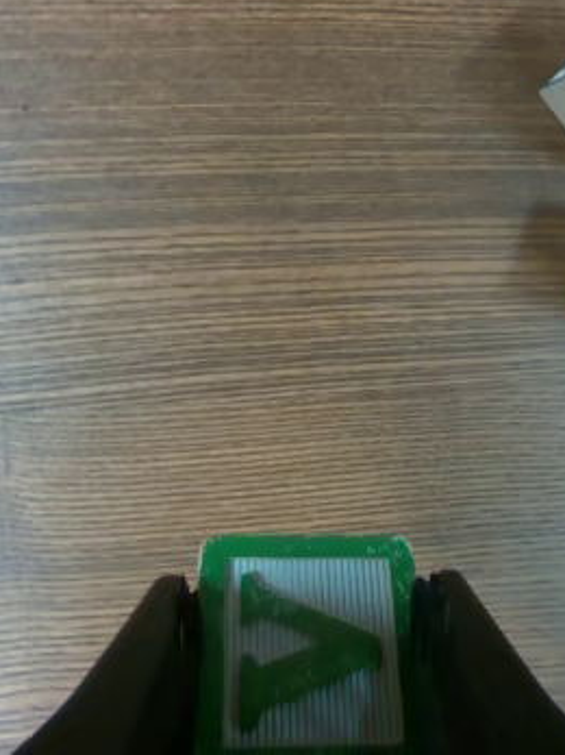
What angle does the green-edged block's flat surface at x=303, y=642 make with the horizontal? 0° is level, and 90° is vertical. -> 28 degrees
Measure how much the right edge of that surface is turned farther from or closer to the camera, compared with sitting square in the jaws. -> farther by 4 degrees
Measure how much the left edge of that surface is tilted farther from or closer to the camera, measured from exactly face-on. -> closer by 4 degrees
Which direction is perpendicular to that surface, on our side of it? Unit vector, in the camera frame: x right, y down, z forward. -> (0.03, -0.33, -0.94)
